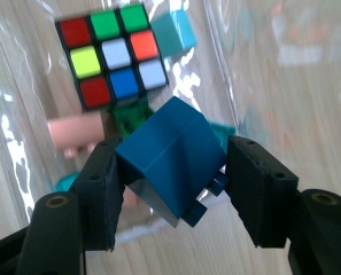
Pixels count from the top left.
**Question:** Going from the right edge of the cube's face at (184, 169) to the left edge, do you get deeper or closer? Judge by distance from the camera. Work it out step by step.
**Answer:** Normal (right, down, forward): (0.52, 0.15, -0.84)
Result: closer

